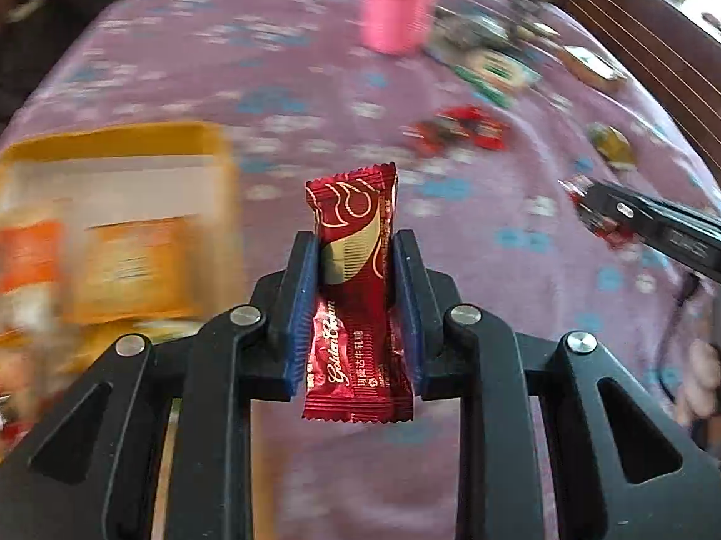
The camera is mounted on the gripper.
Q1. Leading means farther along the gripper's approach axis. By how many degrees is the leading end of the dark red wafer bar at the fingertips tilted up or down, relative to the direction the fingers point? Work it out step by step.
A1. Ends: upper 357,163; lower 357,424
Axis, lower to upper (right, down, forward): x=0.00, y=-0.97, z=0.26
Fingers: x=-0.03, y=-0.56, z=0.83
Result: 41 degrees up

